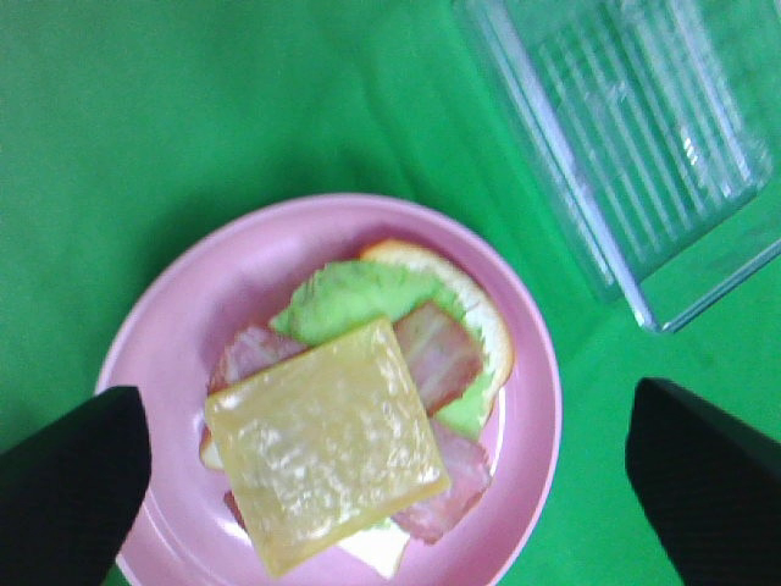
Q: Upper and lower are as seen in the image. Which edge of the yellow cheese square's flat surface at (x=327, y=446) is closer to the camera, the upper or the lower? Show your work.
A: Normal (right, down, forward): x=0.17, y=0.09, z=-0.98
Result: Upper.
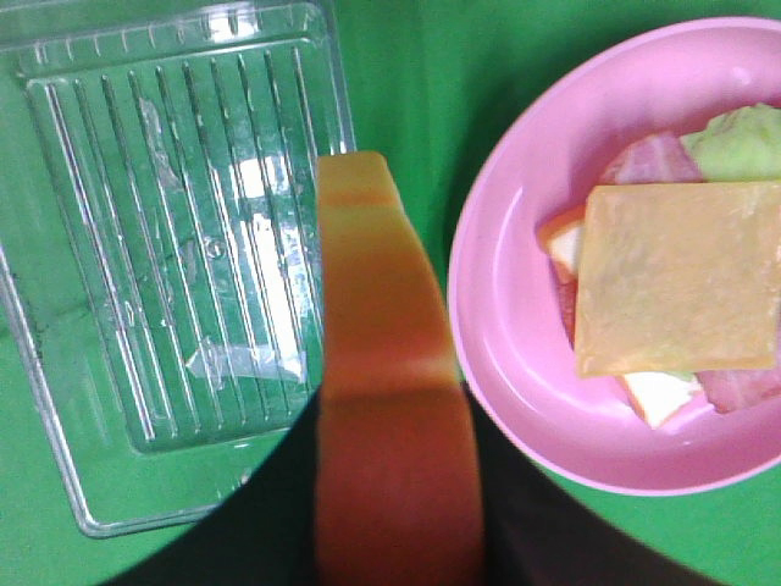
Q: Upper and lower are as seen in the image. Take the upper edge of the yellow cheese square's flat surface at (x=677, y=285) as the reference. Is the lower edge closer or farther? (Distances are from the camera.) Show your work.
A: Normal (right, down, forward): x=0.03, y=0.25, z=-0.97
Result: Farther.
